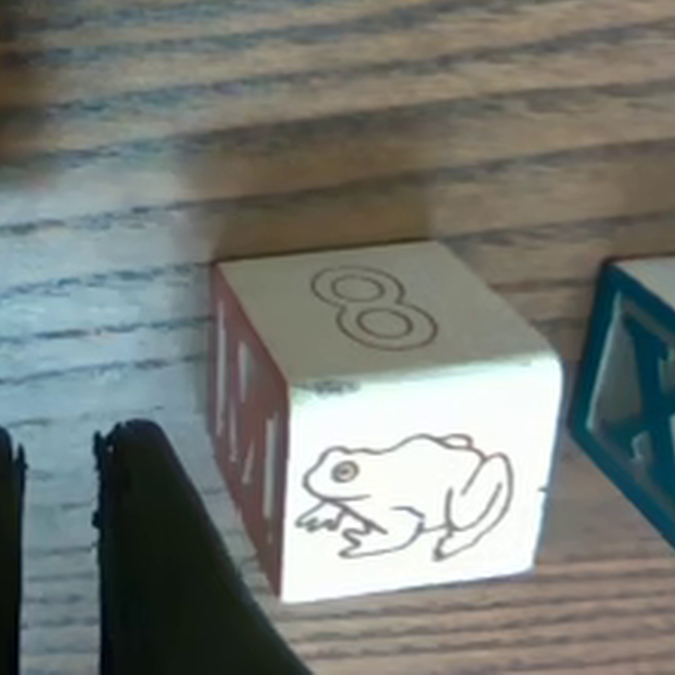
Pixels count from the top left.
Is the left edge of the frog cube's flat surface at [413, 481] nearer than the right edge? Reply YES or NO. YES
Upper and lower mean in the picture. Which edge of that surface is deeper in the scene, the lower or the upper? lower
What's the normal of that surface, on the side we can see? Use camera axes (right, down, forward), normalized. [0.40, 0.48, -0.78]
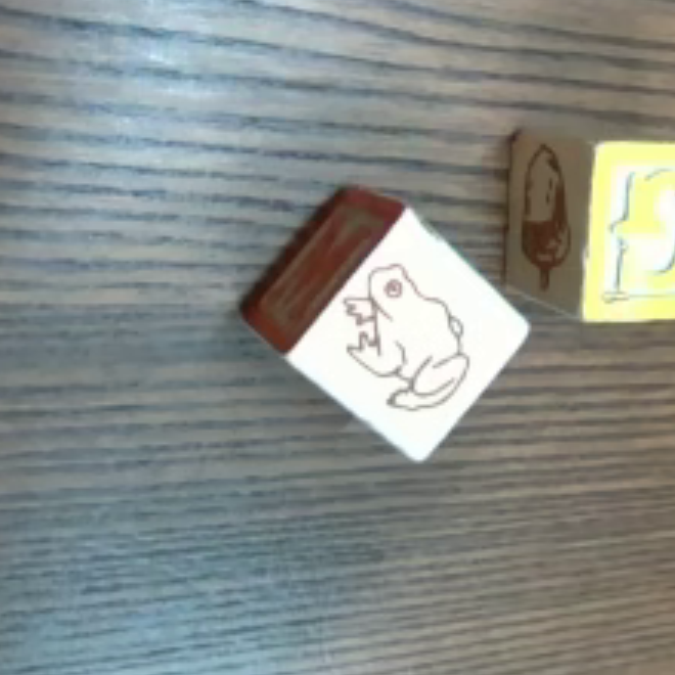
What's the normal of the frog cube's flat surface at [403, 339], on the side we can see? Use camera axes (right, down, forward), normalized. [0.29, 0.22, -0.93]
